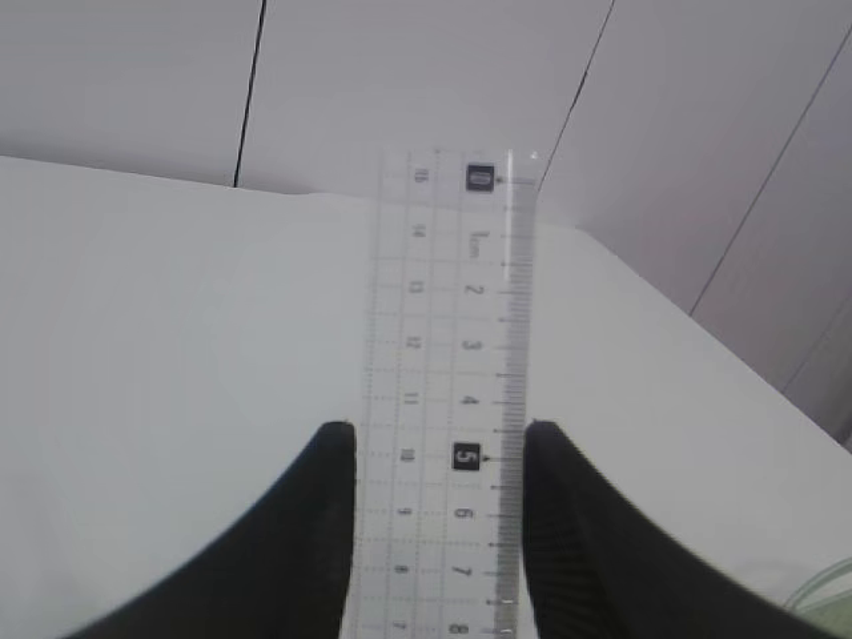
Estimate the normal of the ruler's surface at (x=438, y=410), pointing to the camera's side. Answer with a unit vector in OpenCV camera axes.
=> [-0.02, 0.09, -1.00]
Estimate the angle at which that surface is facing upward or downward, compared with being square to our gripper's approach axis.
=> Up by 18°
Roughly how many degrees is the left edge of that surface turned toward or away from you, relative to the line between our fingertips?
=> Away by 1°
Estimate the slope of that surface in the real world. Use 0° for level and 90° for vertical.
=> 66°
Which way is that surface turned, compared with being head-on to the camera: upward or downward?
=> Down
